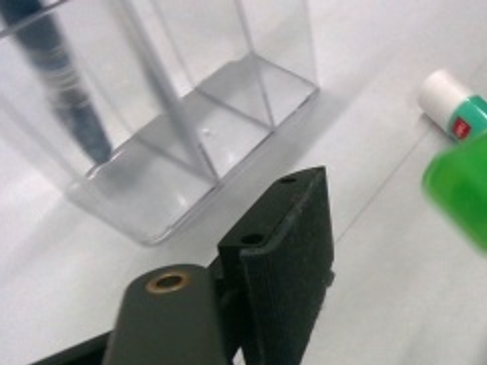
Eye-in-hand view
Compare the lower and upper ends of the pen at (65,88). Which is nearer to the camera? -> The upper end.
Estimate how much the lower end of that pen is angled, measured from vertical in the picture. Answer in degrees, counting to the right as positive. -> 27
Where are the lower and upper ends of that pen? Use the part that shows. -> (102,163) and (18,0)
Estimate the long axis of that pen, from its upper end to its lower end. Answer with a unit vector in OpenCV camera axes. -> [0.10, 0.70, 0.70]
